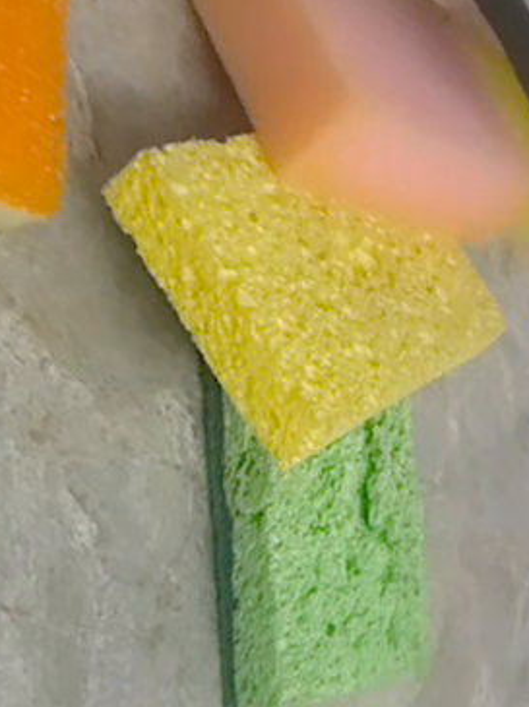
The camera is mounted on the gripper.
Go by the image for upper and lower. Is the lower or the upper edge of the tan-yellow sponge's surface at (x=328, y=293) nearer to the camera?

Lower.

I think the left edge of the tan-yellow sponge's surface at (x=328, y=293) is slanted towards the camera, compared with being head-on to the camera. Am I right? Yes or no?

Yes.

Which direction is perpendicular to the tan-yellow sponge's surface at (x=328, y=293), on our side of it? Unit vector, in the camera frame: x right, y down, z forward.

[0.65, -0.51, -0.56]

